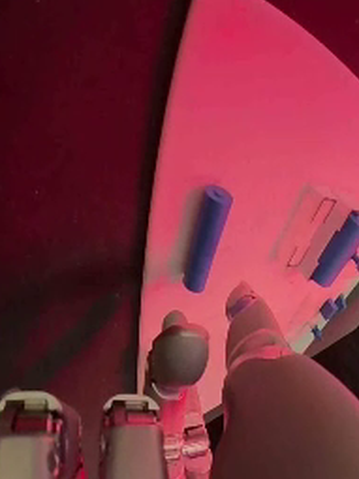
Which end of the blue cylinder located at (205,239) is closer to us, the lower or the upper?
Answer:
Upper.
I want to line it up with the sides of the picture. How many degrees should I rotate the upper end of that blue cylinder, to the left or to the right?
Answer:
Turn it 16° left.
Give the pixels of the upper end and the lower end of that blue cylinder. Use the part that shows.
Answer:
(221,187) and (191,290)
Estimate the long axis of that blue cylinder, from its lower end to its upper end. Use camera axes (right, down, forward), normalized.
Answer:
[0.21, -0.81, -0.55]
